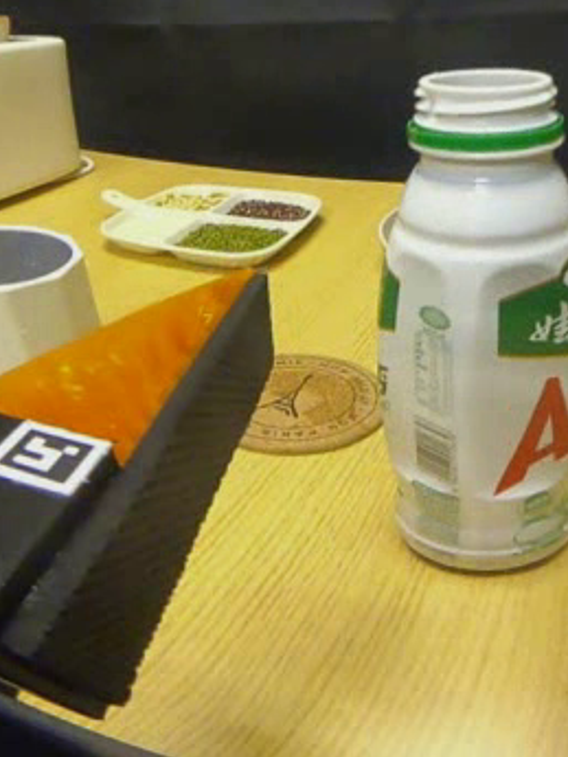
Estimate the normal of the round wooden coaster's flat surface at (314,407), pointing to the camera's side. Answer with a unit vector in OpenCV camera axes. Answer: (-0.15, -0.78, -0.60)
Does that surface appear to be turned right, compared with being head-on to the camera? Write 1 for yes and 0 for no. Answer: 0
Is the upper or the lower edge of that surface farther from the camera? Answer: the upper edge
